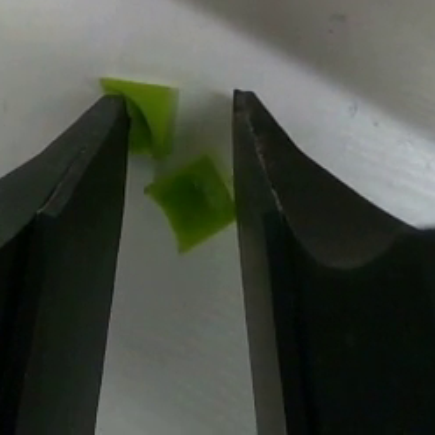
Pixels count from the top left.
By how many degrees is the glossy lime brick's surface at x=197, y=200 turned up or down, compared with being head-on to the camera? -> 7 degrees down.
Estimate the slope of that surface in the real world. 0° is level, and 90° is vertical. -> 1 degree.
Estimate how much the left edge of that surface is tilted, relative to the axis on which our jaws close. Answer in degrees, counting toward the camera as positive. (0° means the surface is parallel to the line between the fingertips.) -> -7
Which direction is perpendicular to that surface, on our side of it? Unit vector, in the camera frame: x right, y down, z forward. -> (-0.10, 0.15, -0.98)
